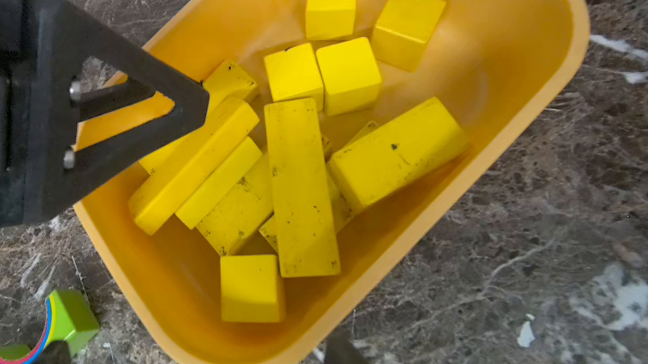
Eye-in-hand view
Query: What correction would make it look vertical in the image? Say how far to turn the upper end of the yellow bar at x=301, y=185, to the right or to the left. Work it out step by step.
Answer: Ends: upper x=289, y=100; lower x=313, y=276
Result: Turn it to the right by 8 deg
